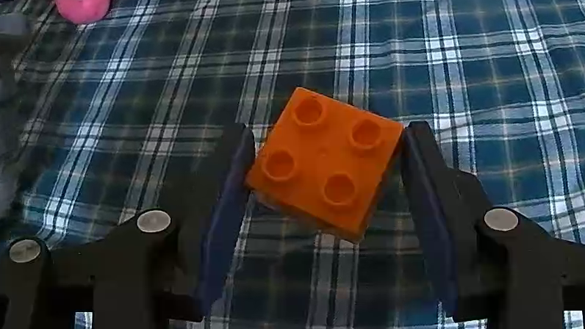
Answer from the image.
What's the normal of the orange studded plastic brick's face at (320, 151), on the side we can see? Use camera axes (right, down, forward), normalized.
(-0.12, -0.27, -0.95)
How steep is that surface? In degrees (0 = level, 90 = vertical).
14°
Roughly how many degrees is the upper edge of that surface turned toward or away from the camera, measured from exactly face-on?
17° away
